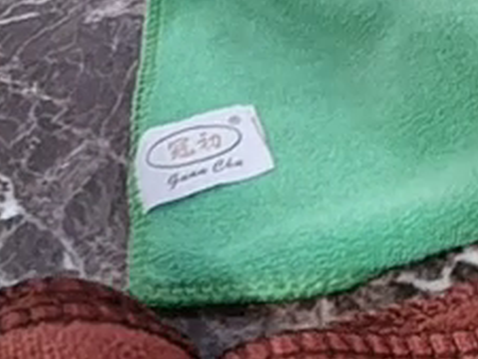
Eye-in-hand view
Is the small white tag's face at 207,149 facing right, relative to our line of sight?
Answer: no
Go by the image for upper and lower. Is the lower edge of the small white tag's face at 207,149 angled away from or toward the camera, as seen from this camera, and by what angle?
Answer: 42 degrees toward
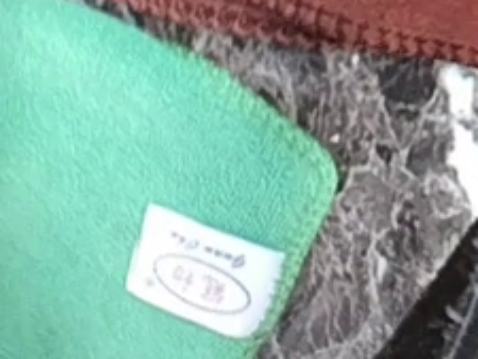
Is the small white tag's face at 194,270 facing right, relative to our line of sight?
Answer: no
